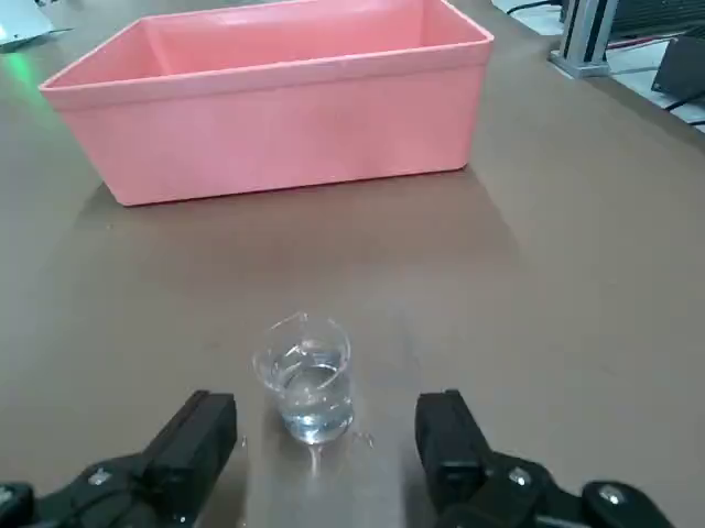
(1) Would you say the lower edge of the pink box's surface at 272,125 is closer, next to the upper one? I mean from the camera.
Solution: nope
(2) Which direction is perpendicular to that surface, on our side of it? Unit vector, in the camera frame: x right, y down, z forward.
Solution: x=0.09, y=0.71, z=-0.70
